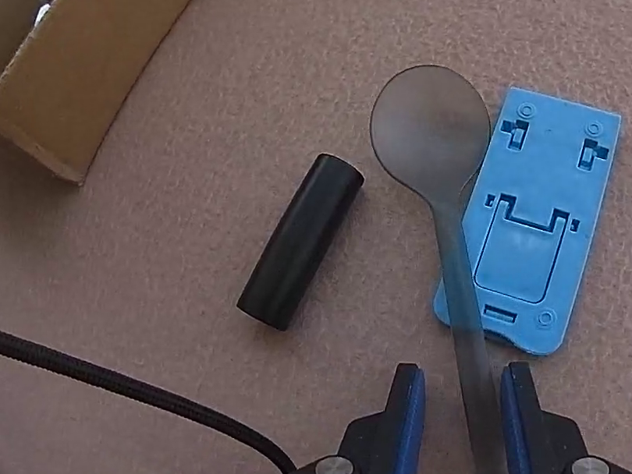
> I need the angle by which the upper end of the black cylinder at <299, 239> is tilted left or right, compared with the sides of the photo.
right by 26 degrees
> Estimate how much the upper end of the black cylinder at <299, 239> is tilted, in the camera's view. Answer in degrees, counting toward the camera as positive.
-7
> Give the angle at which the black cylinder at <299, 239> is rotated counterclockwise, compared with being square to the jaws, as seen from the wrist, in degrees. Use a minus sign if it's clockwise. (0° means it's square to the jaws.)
-25
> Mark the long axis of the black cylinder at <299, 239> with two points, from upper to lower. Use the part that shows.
<340, 158> and <261, 322>
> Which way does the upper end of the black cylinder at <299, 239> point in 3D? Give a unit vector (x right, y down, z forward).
(0.43, -0.89, 0.14)
